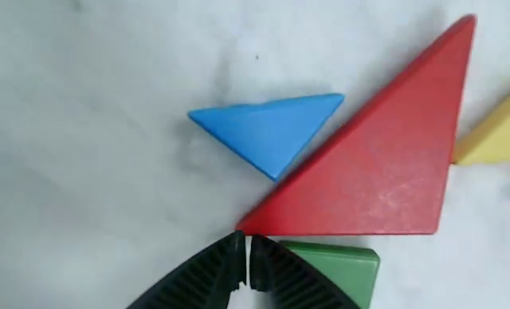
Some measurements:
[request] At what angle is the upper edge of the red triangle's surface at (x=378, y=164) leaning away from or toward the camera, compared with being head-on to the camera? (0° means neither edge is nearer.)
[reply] Toward by 14 degrees
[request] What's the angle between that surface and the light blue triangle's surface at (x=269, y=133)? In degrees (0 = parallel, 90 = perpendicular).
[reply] 7 degrees
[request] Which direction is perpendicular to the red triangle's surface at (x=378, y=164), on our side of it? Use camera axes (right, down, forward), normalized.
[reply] [0.01, 0.20, -0.98]
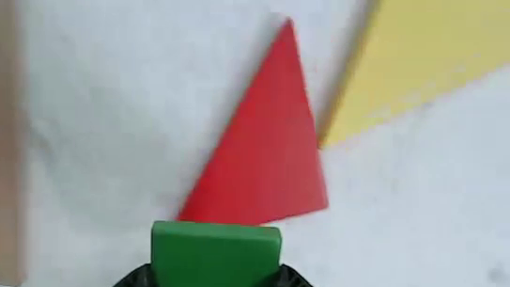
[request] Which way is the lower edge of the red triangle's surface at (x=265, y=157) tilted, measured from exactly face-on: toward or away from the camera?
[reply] Away
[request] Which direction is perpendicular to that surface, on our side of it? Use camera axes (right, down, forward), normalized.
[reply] [0.02, 0.18, -0.98]
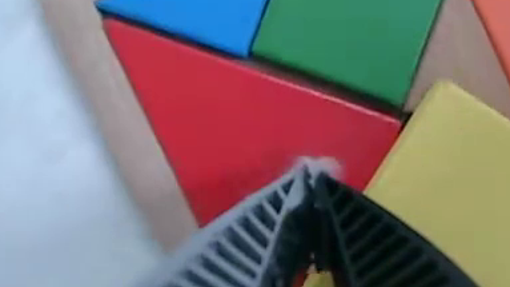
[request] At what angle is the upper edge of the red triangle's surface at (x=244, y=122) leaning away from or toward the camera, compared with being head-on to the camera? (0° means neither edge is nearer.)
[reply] Toward by 6 degrees
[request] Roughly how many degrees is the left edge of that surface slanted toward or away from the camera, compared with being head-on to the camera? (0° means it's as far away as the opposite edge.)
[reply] Away by 9 degrees
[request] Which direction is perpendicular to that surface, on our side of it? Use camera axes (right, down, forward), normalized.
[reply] [-0.13, 0.13, -0.98]
